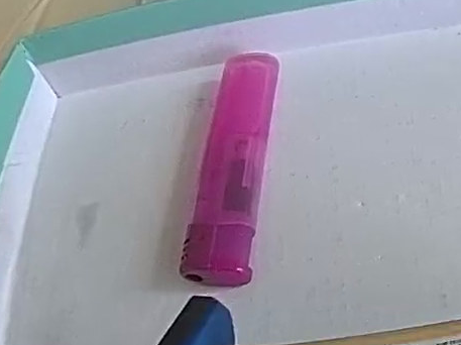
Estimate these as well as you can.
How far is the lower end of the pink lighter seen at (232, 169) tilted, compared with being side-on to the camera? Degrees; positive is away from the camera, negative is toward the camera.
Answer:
-36
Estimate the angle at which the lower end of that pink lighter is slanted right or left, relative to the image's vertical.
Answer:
10 degrees left
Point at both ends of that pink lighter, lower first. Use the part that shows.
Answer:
(213, 287) and (256, 51)
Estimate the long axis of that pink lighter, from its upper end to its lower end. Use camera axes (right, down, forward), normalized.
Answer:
(-0.15, 0.81, -0.56)
